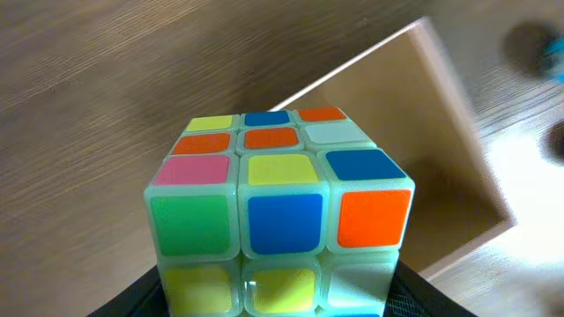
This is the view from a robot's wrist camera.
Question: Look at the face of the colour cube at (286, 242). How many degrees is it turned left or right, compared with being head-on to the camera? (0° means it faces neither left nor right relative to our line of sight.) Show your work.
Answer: Normal (right, down, forward): [0.06, 0.38, -0.92]
Result: 6° right

